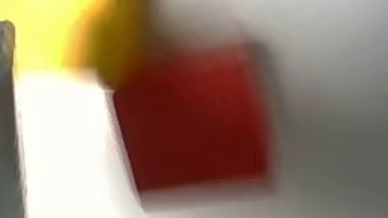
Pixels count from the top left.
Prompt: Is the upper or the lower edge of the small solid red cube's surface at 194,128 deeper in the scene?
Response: The lower edge.

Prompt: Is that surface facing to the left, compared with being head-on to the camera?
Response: Yes.

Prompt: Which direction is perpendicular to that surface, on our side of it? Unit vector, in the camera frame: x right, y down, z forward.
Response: [-0.16, 0.18, -0.97]

